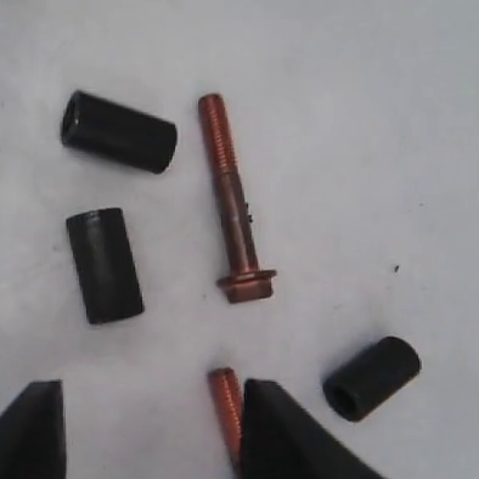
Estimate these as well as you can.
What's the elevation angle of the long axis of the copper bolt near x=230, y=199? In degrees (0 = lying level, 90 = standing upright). 6 degrees.
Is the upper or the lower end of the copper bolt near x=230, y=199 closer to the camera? The lower end.
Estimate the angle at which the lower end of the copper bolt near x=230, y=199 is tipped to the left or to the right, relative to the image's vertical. To the right by 11 degrees.
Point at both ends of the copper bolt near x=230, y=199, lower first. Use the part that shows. x=251, y=300 and x=209, y=93
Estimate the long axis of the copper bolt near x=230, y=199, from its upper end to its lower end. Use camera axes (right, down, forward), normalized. (0.20, 0.97, -0.15)
